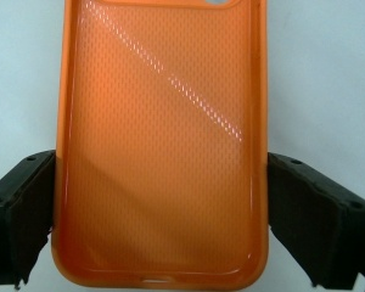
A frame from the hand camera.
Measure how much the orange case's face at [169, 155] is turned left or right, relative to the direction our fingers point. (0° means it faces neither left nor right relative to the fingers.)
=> Left by 1°
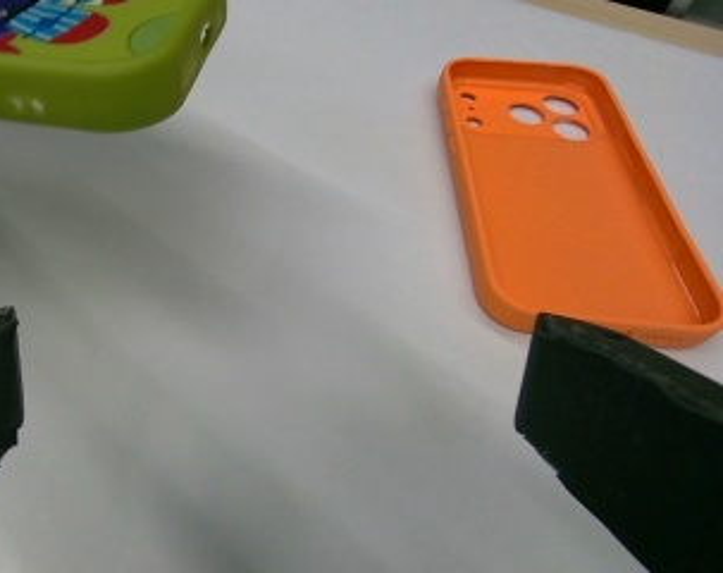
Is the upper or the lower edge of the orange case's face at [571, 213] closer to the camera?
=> The lower edge
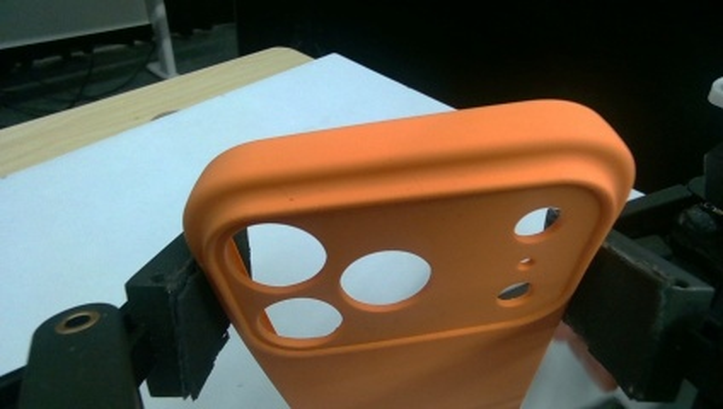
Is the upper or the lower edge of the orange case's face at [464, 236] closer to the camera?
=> The upper edge
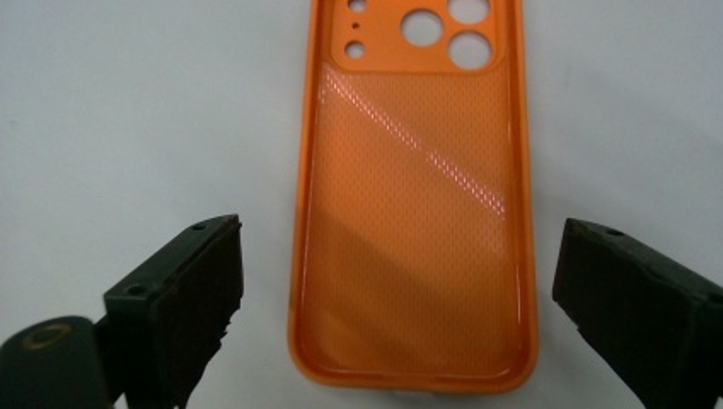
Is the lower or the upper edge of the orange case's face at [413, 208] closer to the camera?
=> The lower edge
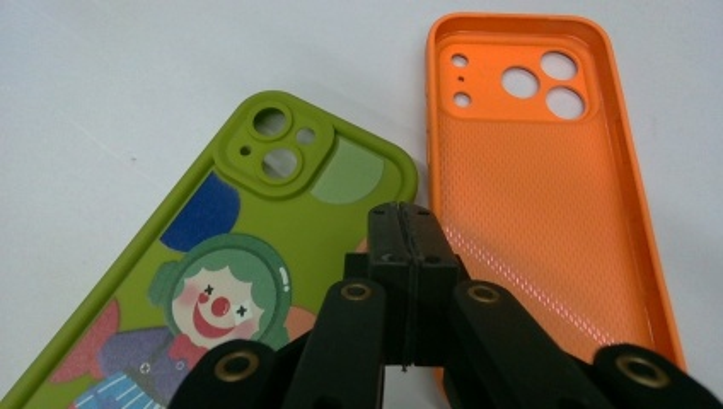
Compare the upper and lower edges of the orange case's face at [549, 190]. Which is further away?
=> The upper edge
